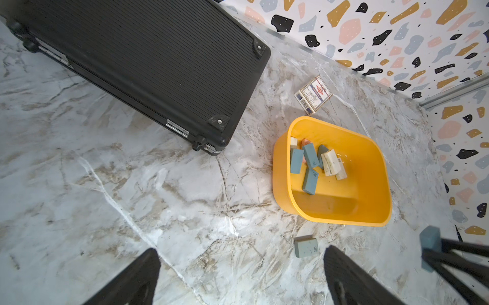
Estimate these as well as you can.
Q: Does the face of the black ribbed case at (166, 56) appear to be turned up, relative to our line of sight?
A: yes
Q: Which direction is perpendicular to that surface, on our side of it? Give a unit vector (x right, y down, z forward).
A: (0.36, -0.26, -0.89)
